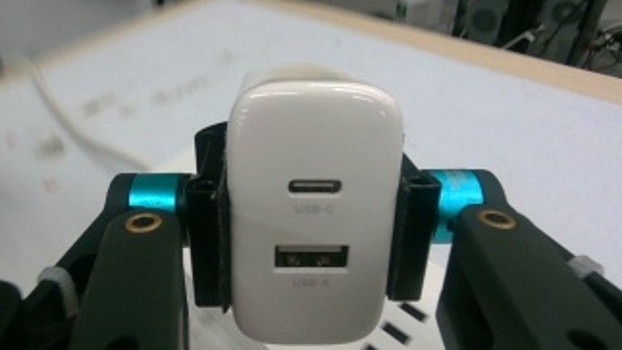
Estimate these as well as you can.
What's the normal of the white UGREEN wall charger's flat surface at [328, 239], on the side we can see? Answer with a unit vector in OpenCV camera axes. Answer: [0.15, 0.30, -0.94]
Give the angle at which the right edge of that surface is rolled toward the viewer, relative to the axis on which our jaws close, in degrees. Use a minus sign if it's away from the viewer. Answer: -2
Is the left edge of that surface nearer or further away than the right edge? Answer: nearer
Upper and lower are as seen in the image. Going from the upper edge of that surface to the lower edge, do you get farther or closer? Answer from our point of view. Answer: farther
